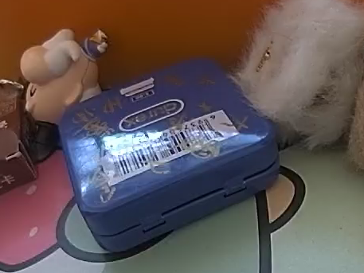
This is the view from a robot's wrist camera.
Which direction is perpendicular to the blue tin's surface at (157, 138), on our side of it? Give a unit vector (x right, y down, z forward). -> [-0.21, -0.76, -0.61]
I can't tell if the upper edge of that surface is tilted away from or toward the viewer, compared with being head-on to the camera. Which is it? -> Away.
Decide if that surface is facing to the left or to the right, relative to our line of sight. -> Left.
